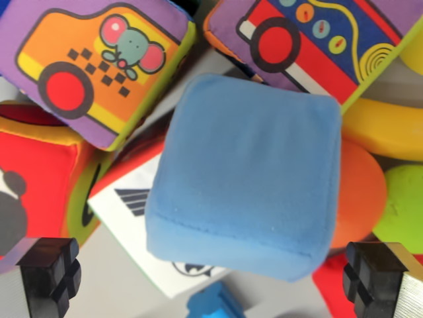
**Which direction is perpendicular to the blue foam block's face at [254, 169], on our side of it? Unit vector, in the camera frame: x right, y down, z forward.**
(0.03, -0.26, -0.97)

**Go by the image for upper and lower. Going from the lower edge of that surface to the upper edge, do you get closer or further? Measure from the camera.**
further

